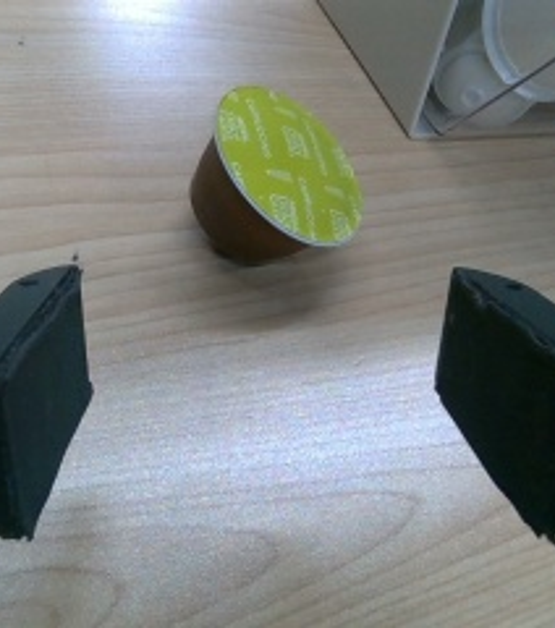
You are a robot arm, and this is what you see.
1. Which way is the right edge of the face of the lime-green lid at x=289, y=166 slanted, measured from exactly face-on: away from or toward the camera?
Away from the camera.
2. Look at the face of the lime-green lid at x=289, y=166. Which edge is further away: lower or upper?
The upper edge.
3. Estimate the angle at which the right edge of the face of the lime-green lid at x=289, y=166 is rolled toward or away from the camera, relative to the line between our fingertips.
33 deg away from the camera.
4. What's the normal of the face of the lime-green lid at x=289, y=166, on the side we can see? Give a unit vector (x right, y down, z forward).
(0.61, -0.39, -0.69)
